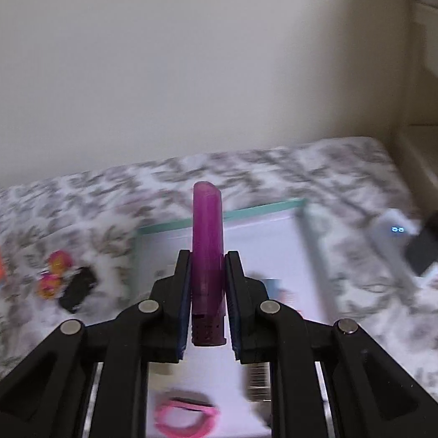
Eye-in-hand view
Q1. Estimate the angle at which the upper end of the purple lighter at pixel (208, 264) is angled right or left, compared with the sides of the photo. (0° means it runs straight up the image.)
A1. 0°

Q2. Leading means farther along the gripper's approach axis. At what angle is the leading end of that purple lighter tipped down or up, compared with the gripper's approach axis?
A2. up by 48°

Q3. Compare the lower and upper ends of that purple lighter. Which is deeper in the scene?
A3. the upper end

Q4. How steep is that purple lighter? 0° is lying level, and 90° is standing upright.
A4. 16°

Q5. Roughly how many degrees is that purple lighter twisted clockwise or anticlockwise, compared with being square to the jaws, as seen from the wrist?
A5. clockwise by 1°

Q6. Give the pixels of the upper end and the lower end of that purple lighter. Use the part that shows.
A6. (208, 181) and (207, 346)

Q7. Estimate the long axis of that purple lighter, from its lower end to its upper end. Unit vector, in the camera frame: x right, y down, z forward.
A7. [-0.01, -0.93, 0.36]

